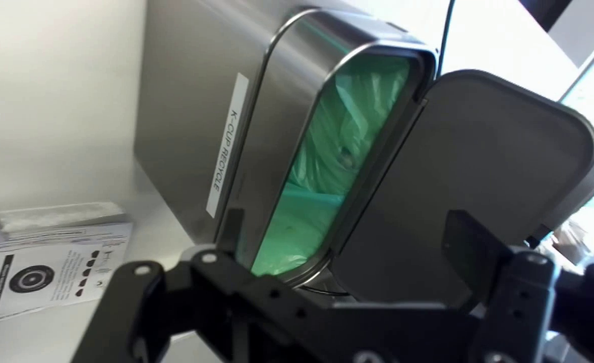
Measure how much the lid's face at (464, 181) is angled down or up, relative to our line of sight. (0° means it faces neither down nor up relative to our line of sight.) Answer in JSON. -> {"direction": "down", "degrees": 23}
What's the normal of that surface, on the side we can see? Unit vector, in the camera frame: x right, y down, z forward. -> (-0.47, 0.39, -0.79)
